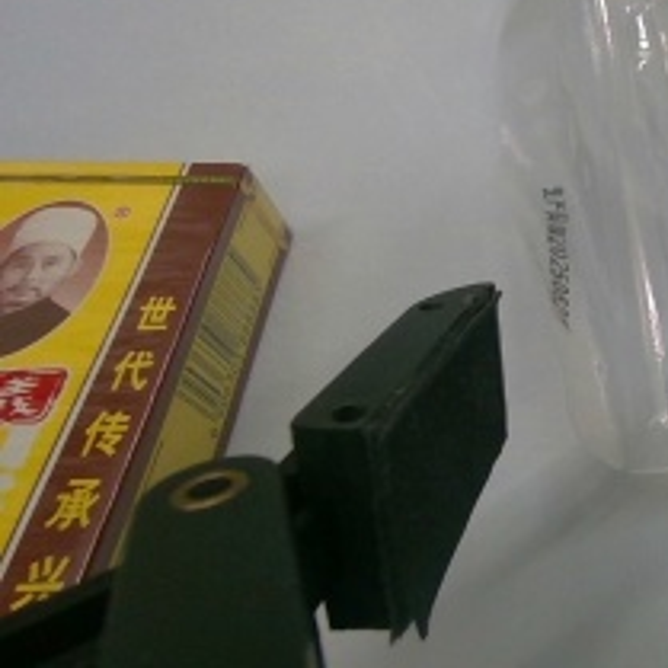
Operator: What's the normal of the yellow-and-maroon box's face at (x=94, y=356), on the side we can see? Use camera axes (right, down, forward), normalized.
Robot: x=-0.31, y=-0.48, z=-0.82
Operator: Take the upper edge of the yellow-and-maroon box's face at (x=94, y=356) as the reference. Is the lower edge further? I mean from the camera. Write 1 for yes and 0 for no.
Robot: 0
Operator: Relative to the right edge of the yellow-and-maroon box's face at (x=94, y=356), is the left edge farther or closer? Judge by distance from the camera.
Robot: Farther.
